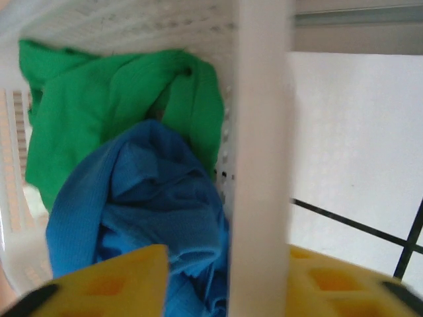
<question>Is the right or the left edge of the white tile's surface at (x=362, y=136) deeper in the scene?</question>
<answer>the left edge</answer>
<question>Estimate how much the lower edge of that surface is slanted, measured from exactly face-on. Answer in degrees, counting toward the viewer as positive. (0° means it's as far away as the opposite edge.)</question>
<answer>-2</answer>
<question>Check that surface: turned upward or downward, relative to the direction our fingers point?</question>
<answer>upward</answer>
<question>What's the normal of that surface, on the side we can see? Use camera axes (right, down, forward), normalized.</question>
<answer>[-0.64, 0.11, -0.76]</answer>
